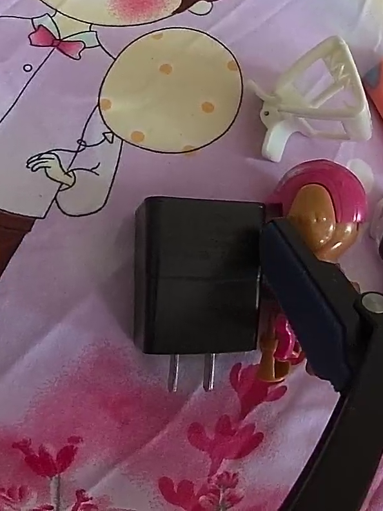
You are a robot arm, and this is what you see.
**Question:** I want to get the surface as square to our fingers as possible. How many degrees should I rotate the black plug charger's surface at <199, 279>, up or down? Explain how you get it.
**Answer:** Normal (right, down, forward): (0.22, -0.02, -0.97)
Fingers: (-0.17, -0.58, 0.80)
Result: turn it down by 37 degrees

